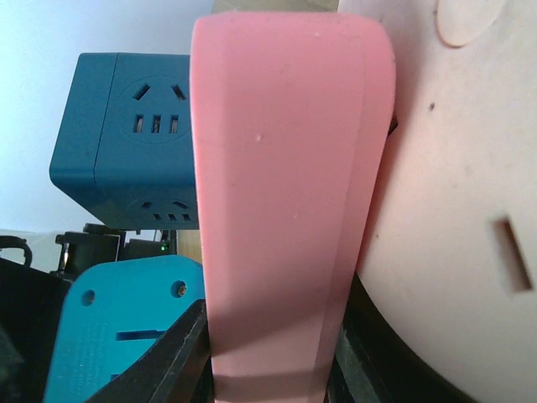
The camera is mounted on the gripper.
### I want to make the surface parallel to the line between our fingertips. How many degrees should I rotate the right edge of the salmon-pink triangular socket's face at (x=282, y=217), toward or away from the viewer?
0 deg.

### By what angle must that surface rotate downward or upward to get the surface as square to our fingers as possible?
Turn it up by 3 deg.

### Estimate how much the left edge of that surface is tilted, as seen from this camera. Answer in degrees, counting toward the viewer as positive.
2

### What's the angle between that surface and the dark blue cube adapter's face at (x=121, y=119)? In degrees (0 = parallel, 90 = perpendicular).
48 deg.

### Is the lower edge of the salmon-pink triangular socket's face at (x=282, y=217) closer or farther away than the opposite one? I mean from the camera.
Farther away.

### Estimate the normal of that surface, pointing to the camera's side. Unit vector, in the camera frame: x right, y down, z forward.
[-0.01, 0.48, -0.88]

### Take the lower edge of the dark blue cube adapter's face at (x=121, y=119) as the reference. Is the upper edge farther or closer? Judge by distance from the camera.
Farther.

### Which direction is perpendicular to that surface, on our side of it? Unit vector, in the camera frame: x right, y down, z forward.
[0.04, -0.33, -0.94]

